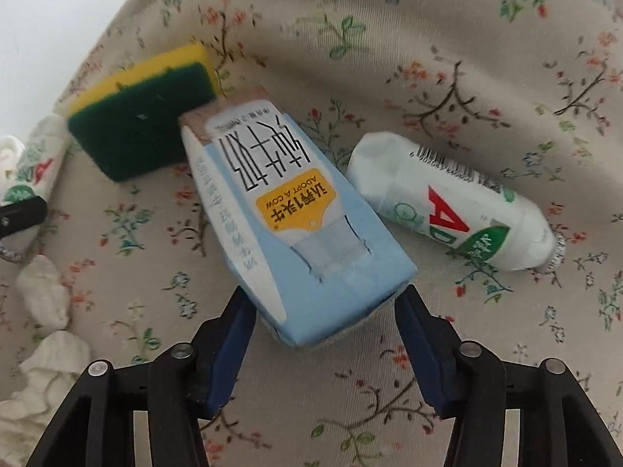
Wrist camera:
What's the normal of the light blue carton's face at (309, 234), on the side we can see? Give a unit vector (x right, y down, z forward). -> x=0.03, y=-0.40, z=-0.92
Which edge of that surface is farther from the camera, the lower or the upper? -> The upper edge.
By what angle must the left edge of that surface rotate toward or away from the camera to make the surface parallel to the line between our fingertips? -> Turn it 4° away from the camera.
